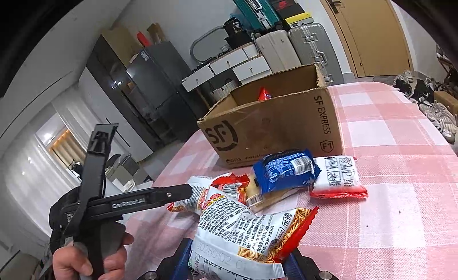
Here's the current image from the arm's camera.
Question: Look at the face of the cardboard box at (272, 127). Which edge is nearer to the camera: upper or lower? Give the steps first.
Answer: Normal (right, down, forward): x=-0.40, y=0.58, z=-0.71
Result: The upper edge

